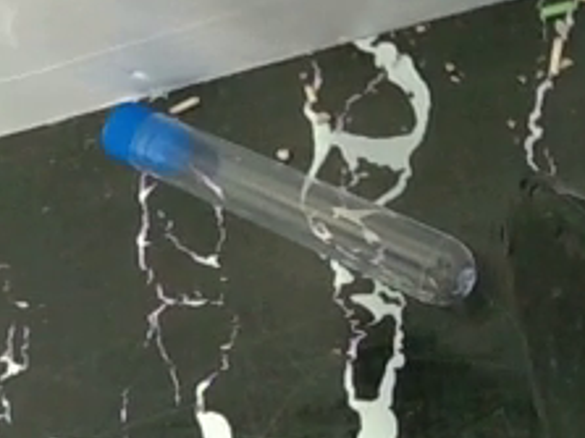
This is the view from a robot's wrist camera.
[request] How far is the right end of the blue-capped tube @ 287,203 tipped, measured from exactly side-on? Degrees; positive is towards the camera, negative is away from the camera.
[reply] 28
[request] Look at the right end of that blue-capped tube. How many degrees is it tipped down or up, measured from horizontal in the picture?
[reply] 24° down
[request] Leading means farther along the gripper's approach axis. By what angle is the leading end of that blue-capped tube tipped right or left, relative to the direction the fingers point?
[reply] 55° left
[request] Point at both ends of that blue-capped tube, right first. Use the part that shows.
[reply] 473,285 and 105,122
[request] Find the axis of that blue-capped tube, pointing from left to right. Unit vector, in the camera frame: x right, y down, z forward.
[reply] [0.82, 0.36, -0.44]
